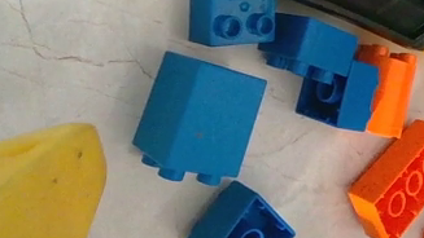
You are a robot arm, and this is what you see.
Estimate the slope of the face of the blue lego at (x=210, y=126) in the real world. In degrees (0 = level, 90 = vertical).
1 deg
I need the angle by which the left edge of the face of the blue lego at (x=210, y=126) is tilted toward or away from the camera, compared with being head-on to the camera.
28 deg toward the camera
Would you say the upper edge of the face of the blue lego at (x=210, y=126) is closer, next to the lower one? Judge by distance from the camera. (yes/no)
yes
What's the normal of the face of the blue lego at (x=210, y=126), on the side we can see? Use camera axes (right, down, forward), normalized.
x=0.46, y=0.25, z=-0.86
